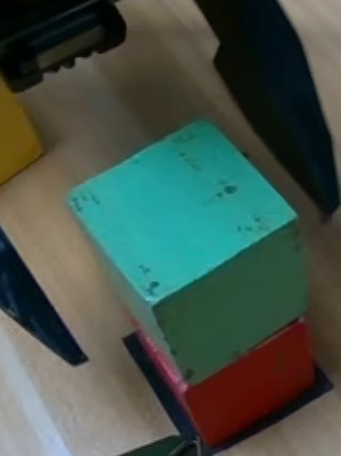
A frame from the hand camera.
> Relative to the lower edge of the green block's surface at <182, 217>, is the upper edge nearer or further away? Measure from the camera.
Further away
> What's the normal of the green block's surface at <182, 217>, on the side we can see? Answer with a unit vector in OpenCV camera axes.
(-0.22, -0.64, -0.74)
